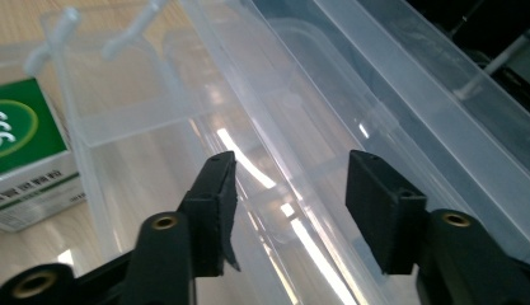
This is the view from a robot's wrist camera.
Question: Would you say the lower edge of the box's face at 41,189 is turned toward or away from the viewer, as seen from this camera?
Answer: away

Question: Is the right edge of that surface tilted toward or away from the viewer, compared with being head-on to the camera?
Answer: away

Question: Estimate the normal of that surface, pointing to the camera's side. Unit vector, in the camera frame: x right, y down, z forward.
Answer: x=0.54, y=0.75, z=-0.38

